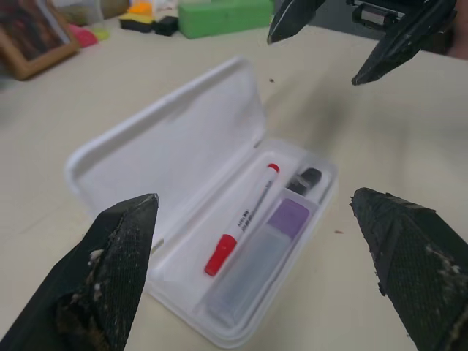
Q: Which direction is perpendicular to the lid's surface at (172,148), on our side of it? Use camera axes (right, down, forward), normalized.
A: [0.77, 0.16, -0.62]
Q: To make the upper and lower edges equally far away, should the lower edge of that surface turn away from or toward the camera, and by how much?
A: turn it toward the camera by 7°
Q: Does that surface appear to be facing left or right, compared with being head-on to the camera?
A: right
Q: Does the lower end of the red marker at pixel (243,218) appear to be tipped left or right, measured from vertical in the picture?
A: left
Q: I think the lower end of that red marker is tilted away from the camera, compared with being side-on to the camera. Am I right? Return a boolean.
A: false
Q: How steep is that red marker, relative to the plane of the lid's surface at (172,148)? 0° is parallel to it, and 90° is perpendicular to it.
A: 10°
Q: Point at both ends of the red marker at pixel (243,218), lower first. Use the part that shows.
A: (208,274) and (276,164)
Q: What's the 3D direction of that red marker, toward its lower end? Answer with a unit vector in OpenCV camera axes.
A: [-0.44, 0.58, -0.69]
